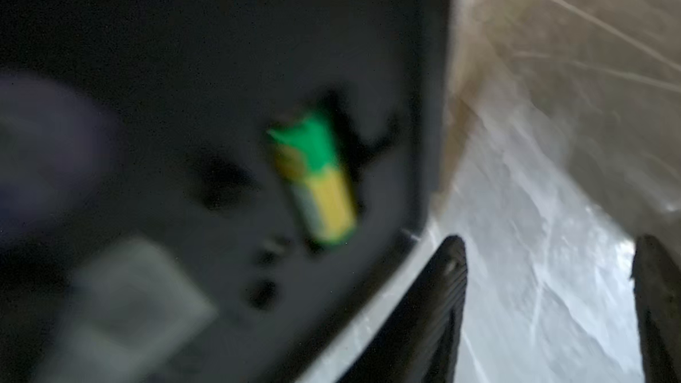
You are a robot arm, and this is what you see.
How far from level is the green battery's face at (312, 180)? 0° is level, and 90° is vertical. 78°
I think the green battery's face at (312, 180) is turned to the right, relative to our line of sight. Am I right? Yes
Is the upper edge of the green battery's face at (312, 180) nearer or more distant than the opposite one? Nearer
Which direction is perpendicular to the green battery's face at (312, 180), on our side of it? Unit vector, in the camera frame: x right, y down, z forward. [0.55, 0.66, -0.52]
